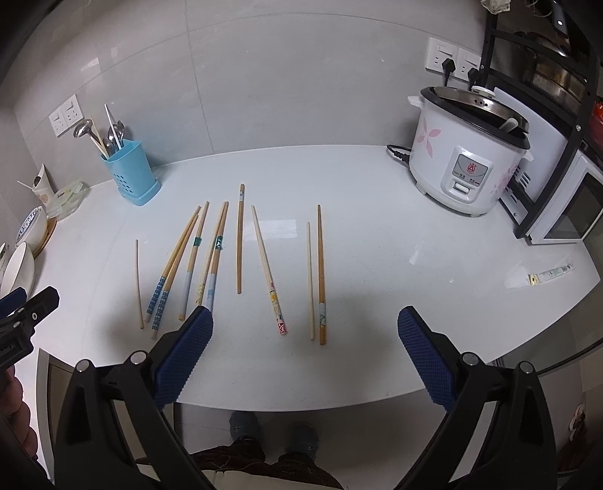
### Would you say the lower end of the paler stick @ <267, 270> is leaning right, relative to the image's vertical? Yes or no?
Yes

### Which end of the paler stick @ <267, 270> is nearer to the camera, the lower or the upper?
Lower

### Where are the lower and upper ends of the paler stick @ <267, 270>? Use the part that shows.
<284, 334> and <252, 205>

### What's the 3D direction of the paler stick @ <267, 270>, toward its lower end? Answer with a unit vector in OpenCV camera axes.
(0.28, 0.74, -0.61)

